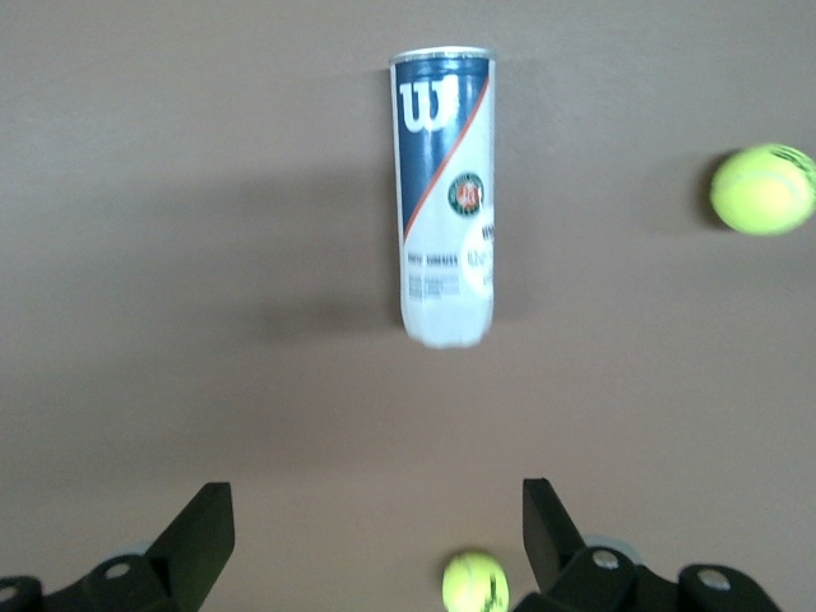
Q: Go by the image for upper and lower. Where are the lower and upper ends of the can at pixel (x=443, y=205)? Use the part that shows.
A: (x=446, y=347) and (x=440, y=47)
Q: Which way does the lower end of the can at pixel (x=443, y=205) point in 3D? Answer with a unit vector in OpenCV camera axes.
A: (0.04, 0.95, 0.32)
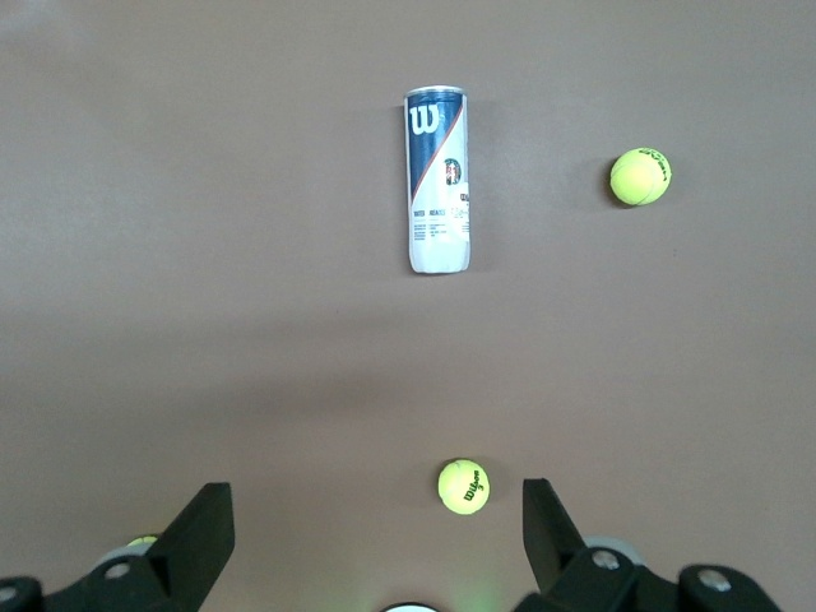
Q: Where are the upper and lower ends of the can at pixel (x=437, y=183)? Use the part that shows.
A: (x=434, y=85) and (x=439, y=273)
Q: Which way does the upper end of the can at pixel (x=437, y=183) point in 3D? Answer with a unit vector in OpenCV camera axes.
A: (-0.04, -0.99, -0.16)
